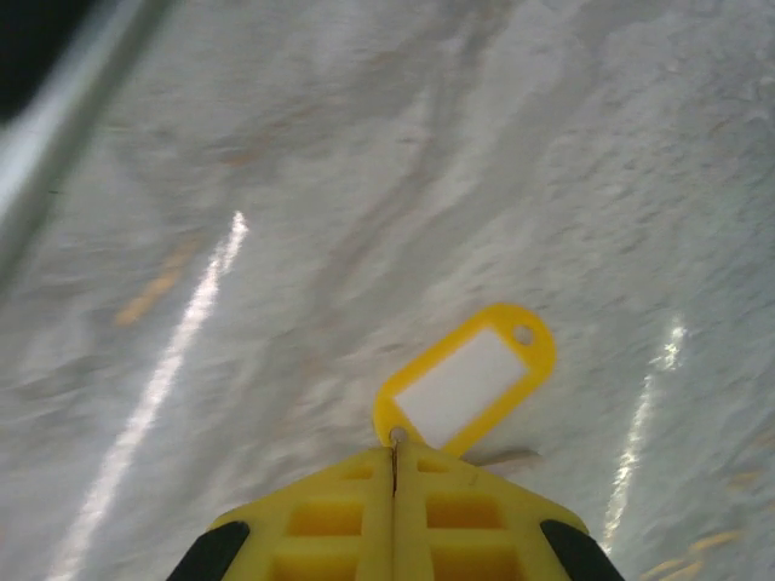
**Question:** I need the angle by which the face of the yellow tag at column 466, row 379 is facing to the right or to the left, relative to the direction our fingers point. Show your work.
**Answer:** Normal (right, down, forward): x=0.04, y=-0.19, z=-0.98
Fingers: x=0.00, y=-0.43, z=0.91
Result: To the right by 4°

